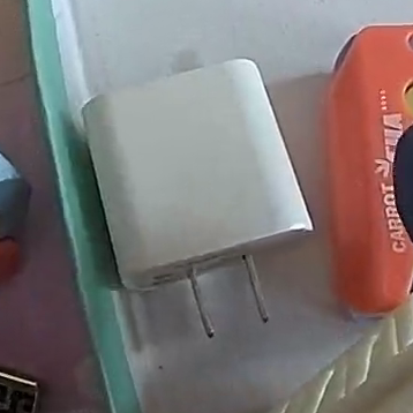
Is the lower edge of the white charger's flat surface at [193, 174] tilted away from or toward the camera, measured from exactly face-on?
toward the camera

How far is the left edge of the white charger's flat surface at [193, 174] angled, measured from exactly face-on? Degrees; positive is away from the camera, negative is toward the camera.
0

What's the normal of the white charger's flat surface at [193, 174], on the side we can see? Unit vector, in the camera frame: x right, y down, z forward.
(0.02, -0.24, -0.97)

